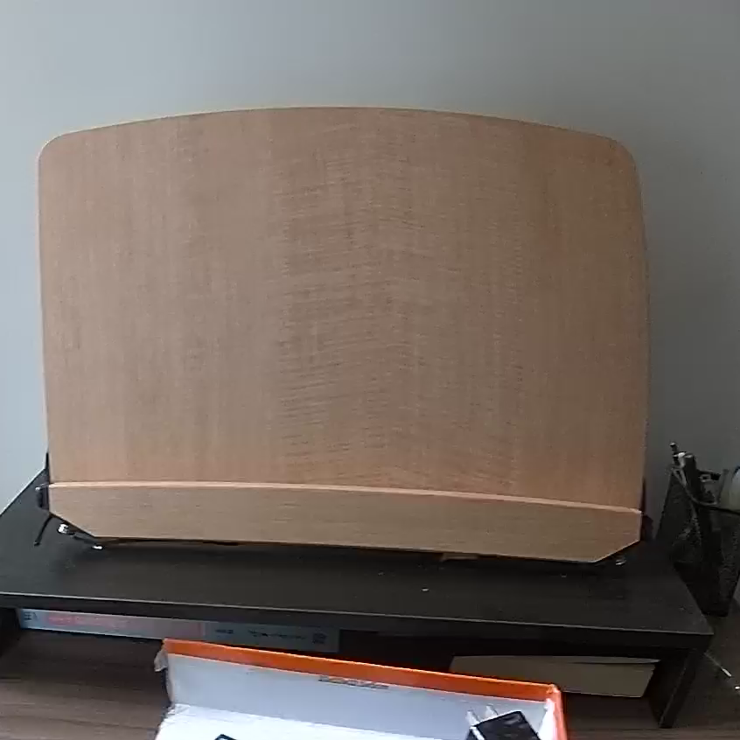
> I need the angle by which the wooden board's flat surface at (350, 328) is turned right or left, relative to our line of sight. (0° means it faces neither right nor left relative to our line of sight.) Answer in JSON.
{"direction": "none", "degrees": 0}
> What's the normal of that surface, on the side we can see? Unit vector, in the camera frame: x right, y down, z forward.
(0.03, -0.01, -1.00)
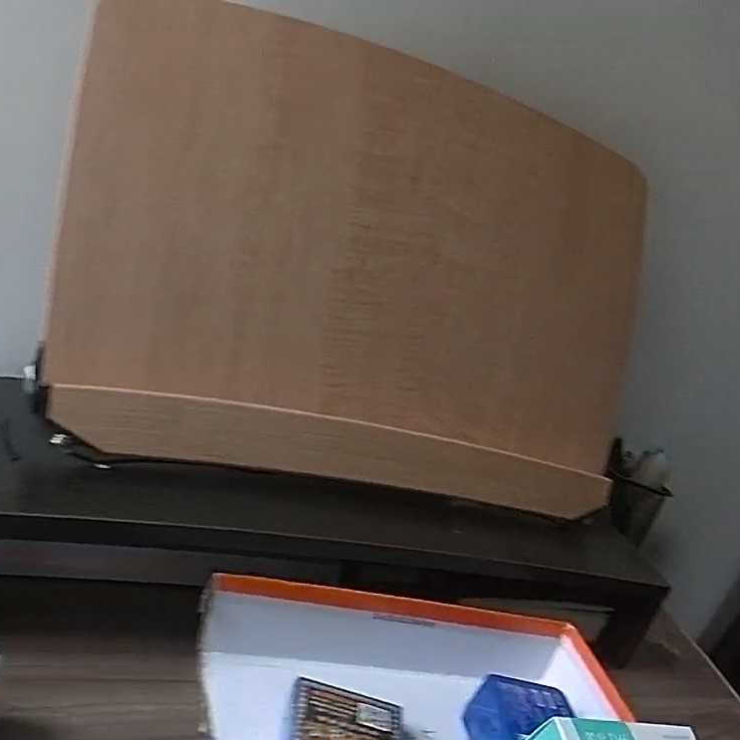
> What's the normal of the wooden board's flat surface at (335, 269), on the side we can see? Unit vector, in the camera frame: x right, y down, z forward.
(0.43, 0.07, -0.90)
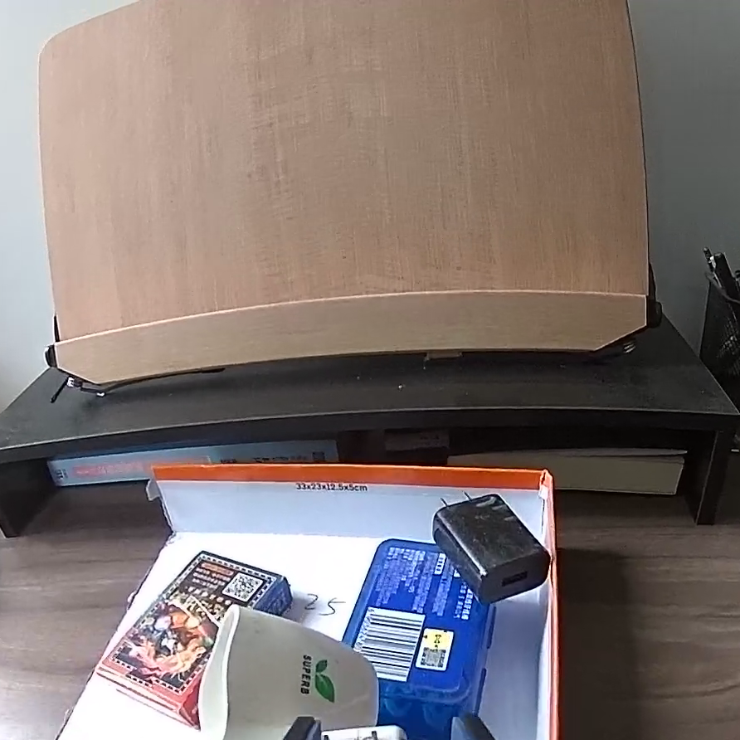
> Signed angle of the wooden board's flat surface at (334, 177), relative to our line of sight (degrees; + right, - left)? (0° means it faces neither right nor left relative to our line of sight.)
-12
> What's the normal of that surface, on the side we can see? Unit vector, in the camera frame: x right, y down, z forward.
(-0.15, 0.17, -0.98)
